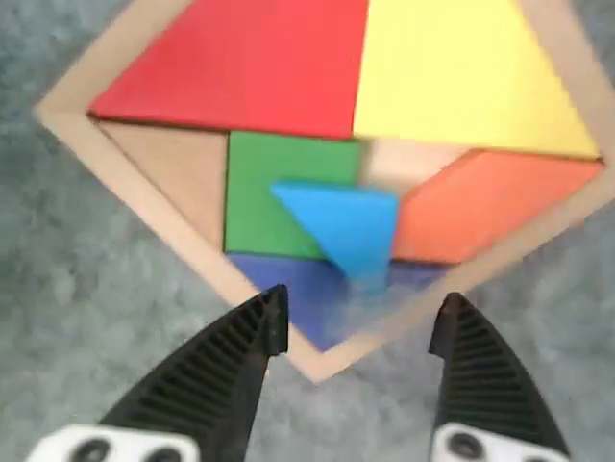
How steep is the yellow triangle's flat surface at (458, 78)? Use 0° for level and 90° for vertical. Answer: 1°
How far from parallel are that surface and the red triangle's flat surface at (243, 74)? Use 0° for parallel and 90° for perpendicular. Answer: 2°
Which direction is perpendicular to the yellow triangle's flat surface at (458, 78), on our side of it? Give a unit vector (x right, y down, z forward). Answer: x=0.02, y=0.42, z=-0.91
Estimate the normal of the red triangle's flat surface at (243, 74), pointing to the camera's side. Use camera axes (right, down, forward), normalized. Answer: x=-0.01, y=0.41, z=-0.91
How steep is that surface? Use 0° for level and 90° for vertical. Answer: 1°
